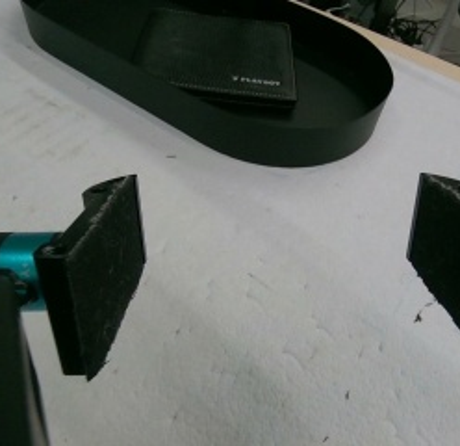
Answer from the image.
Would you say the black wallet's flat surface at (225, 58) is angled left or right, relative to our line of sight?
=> right
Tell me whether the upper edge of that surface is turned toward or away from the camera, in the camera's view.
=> away from the camera
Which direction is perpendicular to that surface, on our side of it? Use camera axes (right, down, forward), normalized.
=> x=0.08, y=-0.57, z=-0.82
